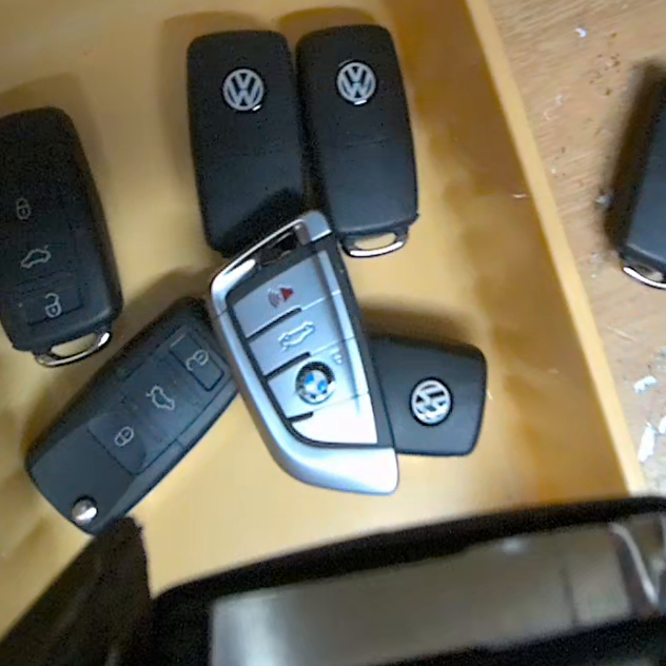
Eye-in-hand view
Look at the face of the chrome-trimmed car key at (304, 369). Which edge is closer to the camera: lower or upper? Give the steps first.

Normal (right, down, forward): [0.04, 0.15, -0.99]
Result: The upper edge

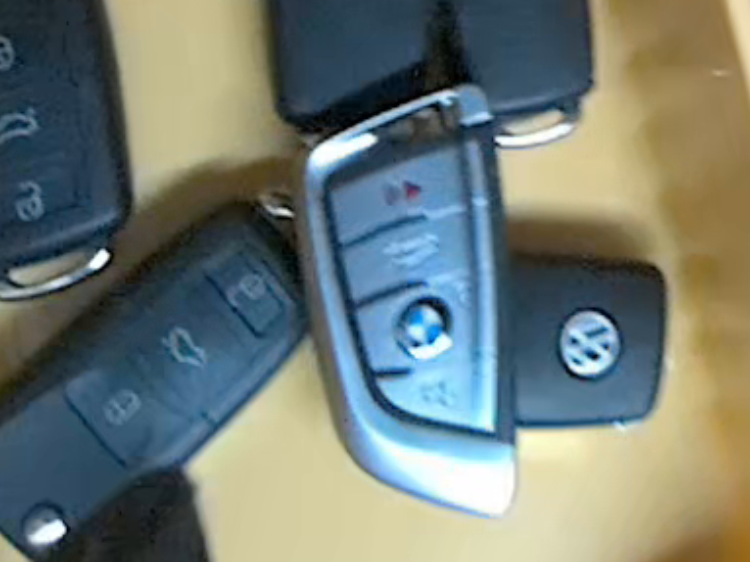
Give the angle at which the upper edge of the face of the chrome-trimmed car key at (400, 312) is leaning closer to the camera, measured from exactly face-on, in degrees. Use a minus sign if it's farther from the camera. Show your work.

Normal (right, down, forward): [0.03, 0.06, -1.00]
Result: 4

